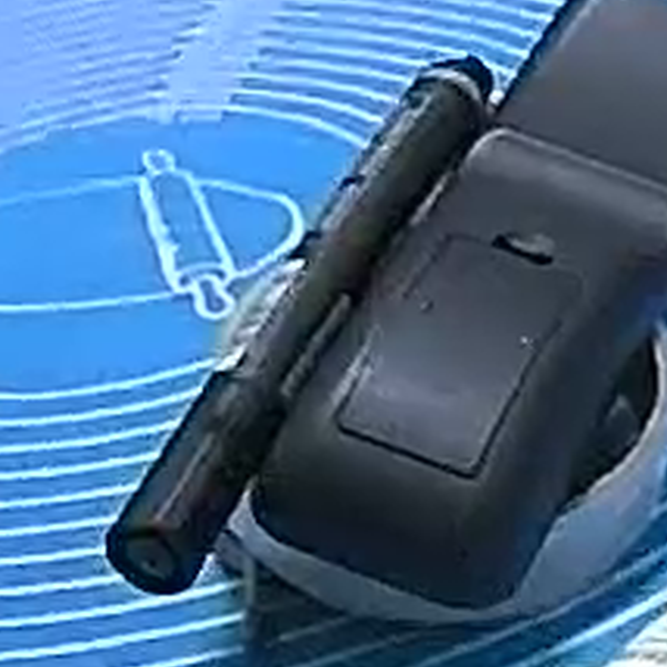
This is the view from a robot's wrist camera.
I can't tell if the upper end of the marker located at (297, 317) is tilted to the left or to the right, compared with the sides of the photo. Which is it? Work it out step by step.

Ends: upper (475, 57); lower (125, 581)
Result: Right.

